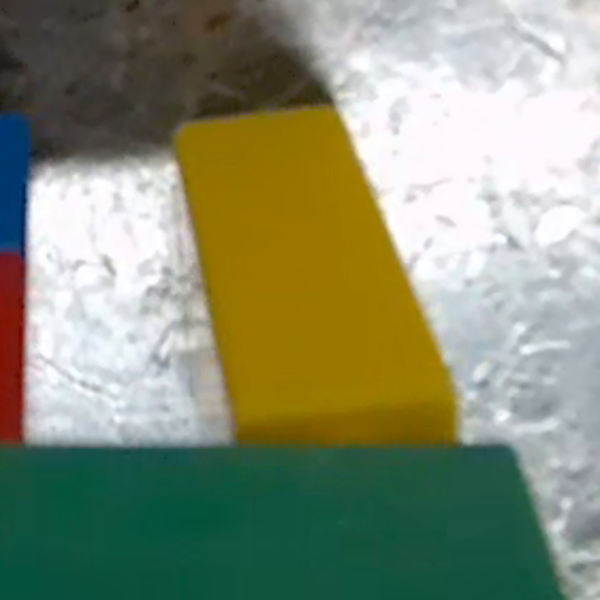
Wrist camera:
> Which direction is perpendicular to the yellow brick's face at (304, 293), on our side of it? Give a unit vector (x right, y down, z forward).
[0.00, -0.76, -0.65]
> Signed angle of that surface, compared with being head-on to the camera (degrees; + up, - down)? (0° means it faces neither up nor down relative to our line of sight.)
49
